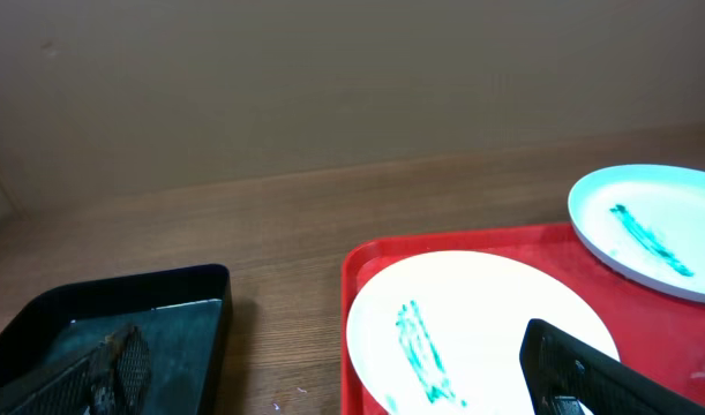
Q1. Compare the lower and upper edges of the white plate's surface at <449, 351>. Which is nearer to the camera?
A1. lower

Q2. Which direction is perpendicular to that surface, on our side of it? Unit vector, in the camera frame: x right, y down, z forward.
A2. [-0.08, -0.85, -0.53]

